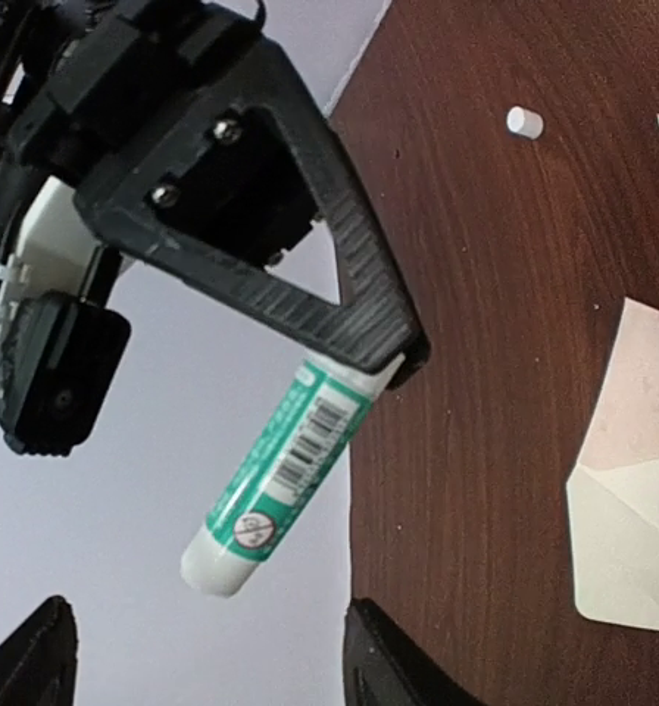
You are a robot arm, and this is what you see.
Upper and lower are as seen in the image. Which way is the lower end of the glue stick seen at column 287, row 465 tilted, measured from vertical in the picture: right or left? left
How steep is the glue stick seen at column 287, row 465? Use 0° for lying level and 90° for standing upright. 29°
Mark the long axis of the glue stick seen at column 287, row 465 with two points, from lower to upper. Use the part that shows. column 194, row 588 and column 374, row 337
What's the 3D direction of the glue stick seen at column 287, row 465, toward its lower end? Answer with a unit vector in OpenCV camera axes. x=-0.55, y=0.83, z=0.03
